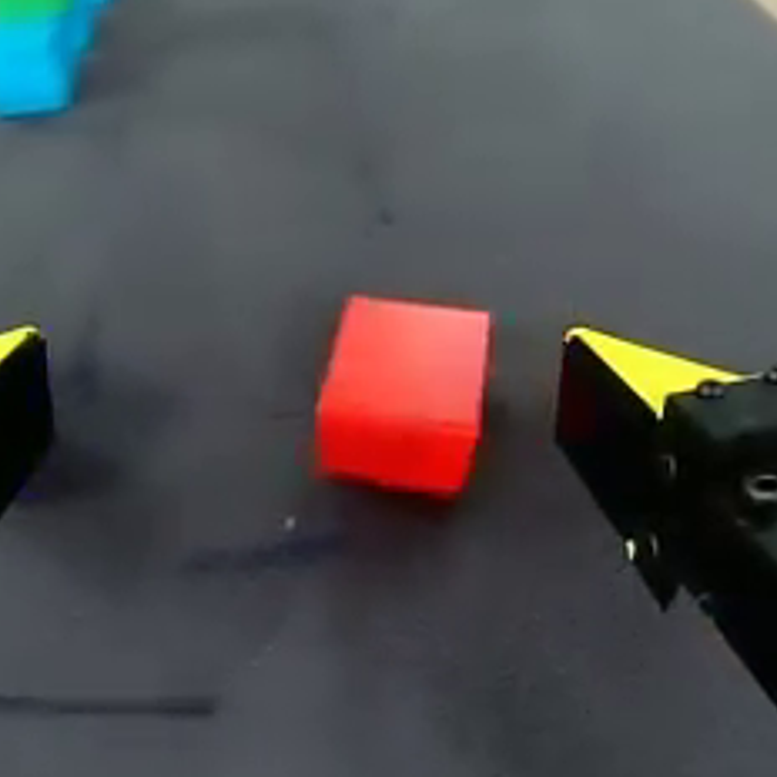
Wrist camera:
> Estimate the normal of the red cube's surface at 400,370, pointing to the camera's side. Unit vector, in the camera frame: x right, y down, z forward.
x=0.02, y=-0.48, z=-0.88
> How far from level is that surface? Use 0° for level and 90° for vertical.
3°
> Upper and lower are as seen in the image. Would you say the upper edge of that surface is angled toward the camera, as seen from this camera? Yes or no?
no
